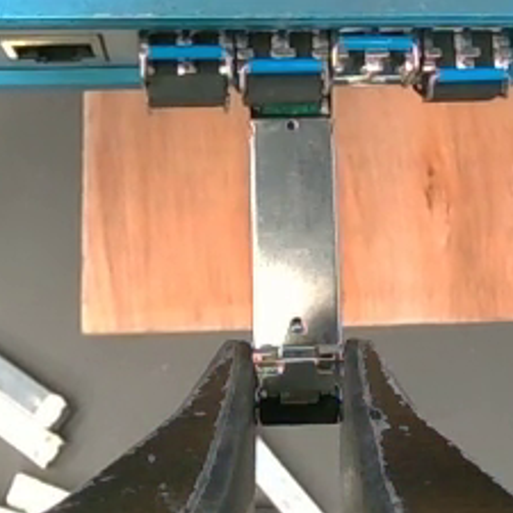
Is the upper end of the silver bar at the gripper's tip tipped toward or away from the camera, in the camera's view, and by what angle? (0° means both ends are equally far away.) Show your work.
Ends: upper (293,118); lower (297,402)
Axis, lower to upper (right, down, forward): [-0.01, -1.00, 0.02]
Result: 1° away.
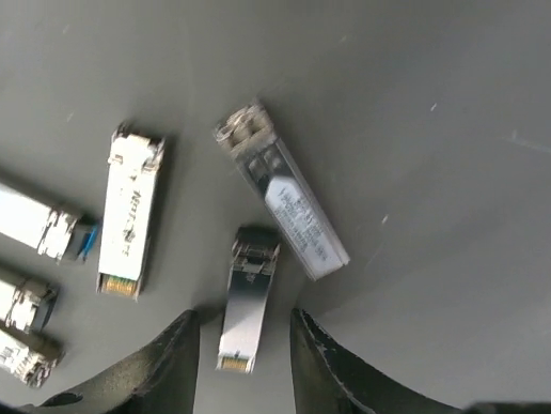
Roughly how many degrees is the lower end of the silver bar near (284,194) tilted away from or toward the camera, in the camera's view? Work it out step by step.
Ends: lower (333,271); upper (232,114)
Axis, upper to lower (right, down, forward): [0.53, 0.79, 0.33]
Result: 19° away.
